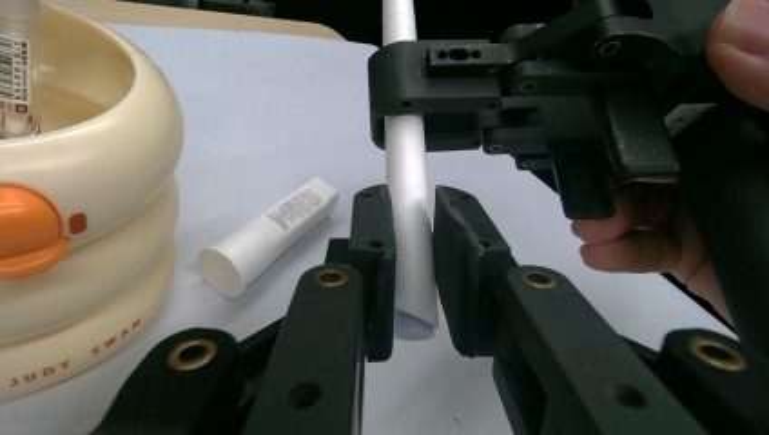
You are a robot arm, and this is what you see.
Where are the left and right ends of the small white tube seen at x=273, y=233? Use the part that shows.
x=209, y=283 and x=333, y=187
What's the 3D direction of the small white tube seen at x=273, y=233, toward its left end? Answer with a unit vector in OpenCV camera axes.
x=-0.40, y=0.45, z=-0.80
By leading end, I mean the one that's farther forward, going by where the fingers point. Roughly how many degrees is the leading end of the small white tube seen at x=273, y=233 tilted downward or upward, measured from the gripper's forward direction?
up by 12 degrees
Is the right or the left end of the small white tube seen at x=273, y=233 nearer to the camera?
left
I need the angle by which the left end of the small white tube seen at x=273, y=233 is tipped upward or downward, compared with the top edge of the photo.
down by 38 degrees
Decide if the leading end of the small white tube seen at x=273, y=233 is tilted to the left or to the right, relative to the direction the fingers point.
right
